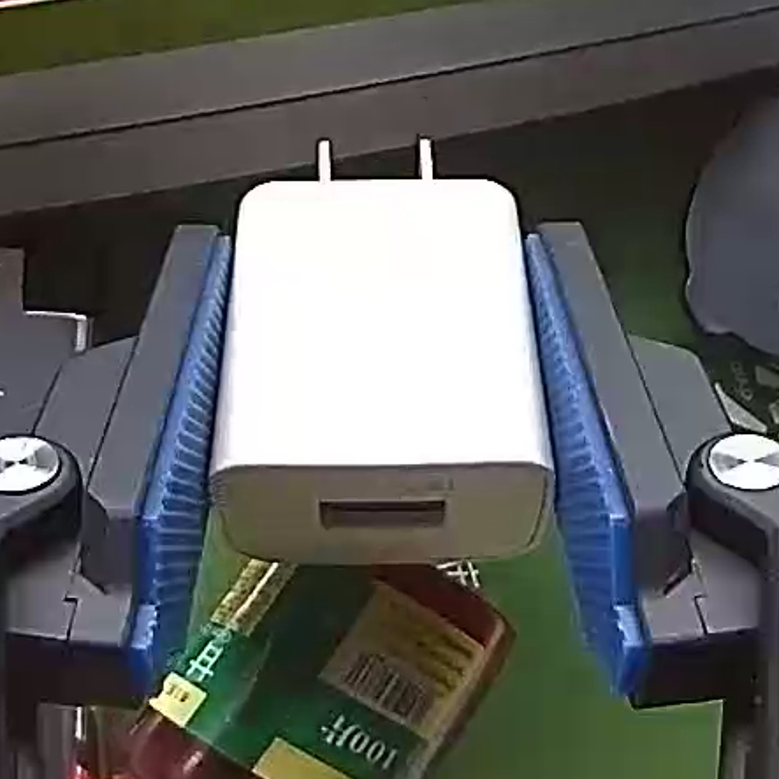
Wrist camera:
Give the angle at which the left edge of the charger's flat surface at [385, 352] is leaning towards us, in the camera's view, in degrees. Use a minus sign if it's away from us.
-1
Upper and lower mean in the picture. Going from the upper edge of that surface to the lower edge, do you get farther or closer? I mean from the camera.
Closer.
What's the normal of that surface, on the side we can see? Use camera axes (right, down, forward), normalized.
[-0.02, -0.51, -0.86]
